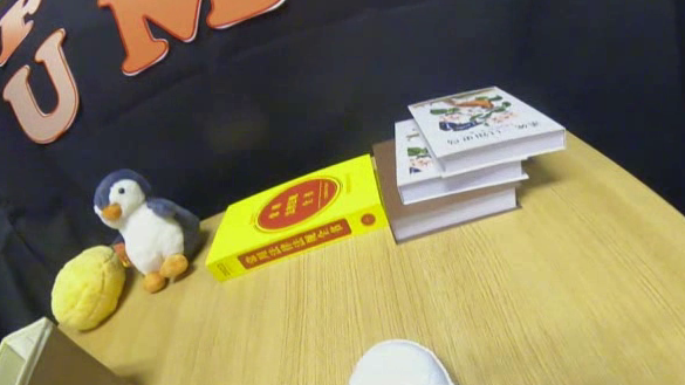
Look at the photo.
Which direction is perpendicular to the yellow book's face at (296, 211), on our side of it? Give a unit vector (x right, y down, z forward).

[-0.36, -0.82, -0.45]

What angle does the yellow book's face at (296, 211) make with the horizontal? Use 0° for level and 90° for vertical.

4°

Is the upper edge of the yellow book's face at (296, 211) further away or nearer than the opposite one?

Further away

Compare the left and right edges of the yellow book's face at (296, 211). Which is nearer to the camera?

Right

